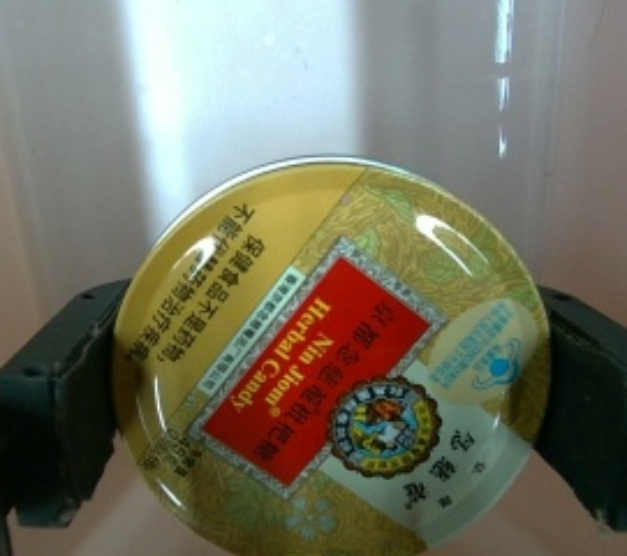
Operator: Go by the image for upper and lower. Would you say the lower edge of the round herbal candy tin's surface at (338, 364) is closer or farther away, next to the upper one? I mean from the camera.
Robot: Farther away
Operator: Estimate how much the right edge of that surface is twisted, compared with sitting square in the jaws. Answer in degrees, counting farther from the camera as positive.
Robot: -1
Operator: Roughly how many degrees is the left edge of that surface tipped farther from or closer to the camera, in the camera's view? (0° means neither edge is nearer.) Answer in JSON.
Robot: {"direction": "closer", "degrees": 7}
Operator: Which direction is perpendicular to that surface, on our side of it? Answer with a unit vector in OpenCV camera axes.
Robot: (0.07, 0.22, -0.97)
